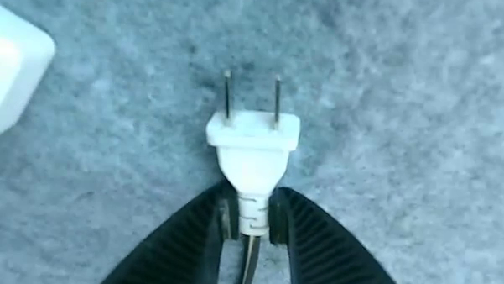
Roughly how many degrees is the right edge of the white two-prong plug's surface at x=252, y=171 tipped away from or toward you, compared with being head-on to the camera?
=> 3° toward me
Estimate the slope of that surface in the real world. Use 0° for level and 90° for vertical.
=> 6°
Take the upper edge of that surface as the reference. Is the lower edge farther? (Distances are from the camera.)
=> yes
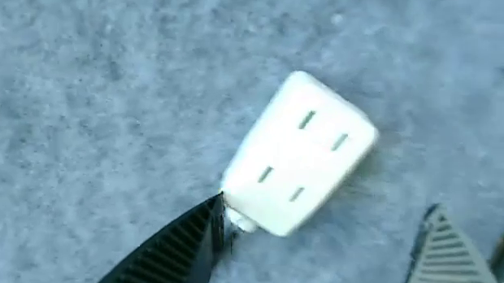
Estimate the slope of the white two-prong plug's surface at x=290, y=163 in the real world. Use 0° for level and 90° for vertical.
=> 5°
